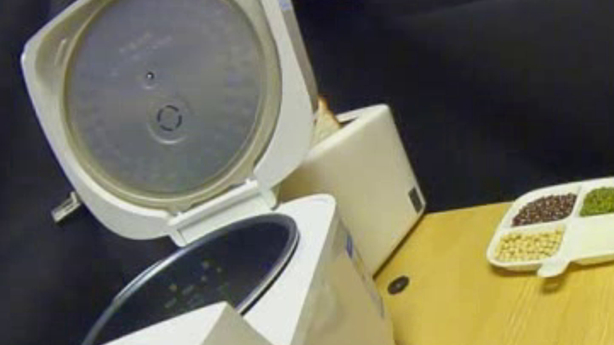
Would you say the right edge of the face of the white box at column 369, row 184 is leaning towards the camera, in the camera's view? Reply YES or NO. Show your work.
Normal (right, down, forward): (0.73, -0.18, -0.66)
Result: NO
